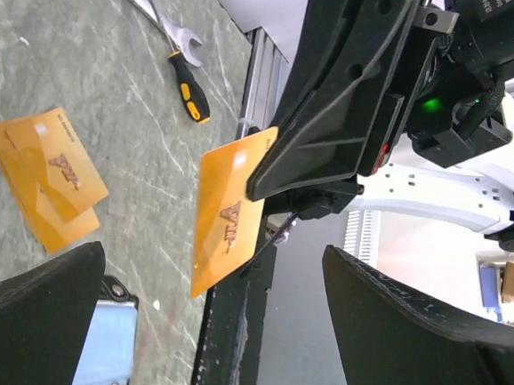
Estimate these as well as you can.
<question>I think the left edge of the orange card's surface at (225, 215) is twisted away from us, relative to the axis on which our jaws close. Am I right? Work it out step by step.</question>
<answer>Normal (right, down, forward): [0.76, 0.40, -0.51]
Line between the fingertips: [1.00, 0.01, 0.07]
Result: No</answer>
